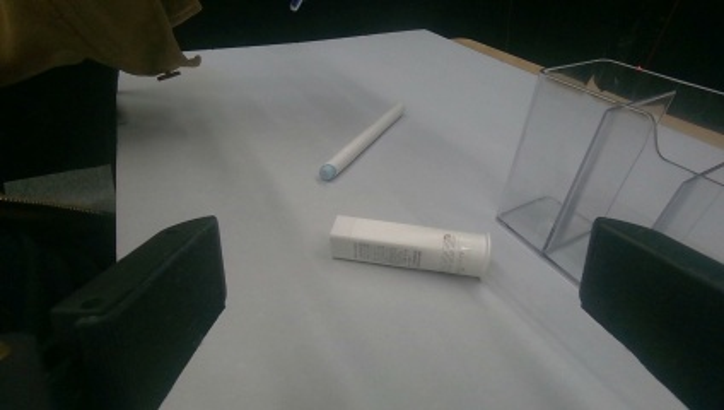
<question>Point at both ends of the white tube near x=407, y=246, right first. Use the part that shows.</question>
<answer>x=490, y=257 and x=329, y=236</answer>
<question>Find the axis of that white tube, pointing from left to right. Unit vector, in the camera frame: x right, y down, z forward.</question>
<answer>(0.98, 0.11, -0.19)</answer>
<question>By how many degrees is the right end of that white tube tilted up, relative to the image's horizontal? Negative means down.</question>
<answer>-8</answer>
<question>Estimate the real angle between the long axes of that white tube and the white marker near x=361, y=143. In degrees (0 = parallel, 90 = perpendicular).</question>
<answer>76 degrees</answer>
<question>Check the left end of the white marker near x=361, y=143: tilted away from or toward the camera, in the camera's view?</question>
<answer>toward</answer>
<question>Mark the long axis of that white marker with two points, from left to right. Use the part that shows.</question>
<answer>x=320, y=179 and x=403, y=106</answer>
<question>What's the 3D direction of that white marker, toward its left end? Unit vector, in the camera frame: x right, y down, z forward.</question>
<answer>(-0.46, 0.53, -0.72)</answer>
